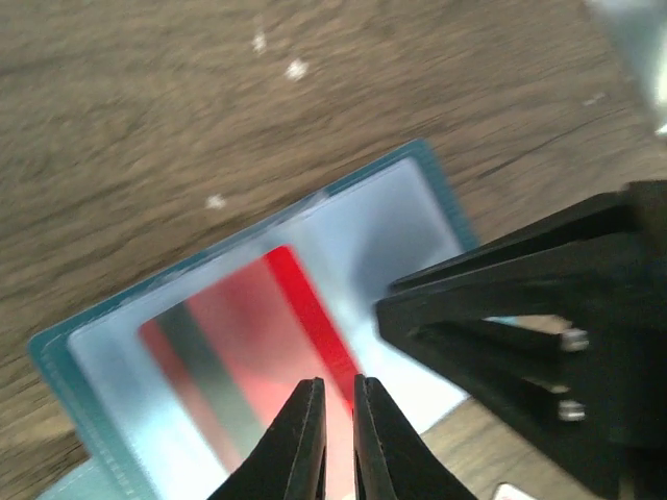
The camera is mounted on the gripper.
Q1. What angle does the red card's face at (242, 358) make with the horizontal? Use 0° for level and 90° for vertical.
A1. 15°

